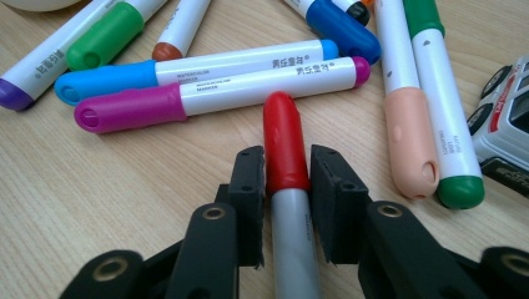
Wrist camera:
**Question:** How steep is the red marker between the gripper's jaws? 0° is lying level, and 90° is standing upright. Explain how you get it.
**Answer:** Ends: upper [277, 92]; lower [299, 298]
Axis, lower to upper (right, down, forward): x=-0.06, y=-0.88, z=0.47
Up: x=-0.01, y=-0.47, z=-0.88
Result: 0°

